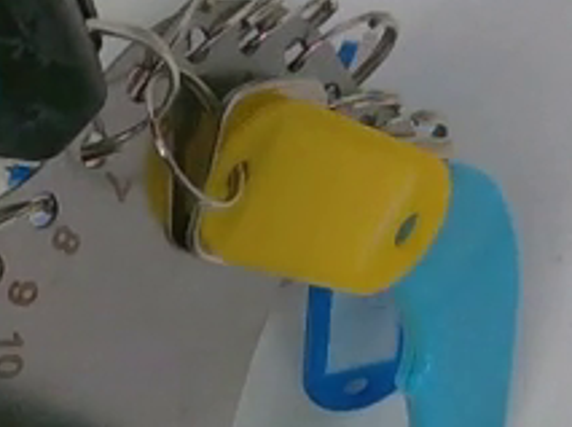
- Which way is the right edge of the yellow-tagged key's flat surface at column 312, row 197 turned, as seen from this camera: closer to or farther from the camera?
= farther
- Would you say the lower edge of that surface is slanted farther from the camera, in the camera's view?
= yes
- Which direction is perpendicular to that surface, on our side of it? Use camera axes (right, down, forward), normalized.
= (0.63, 0.35, -0.69)
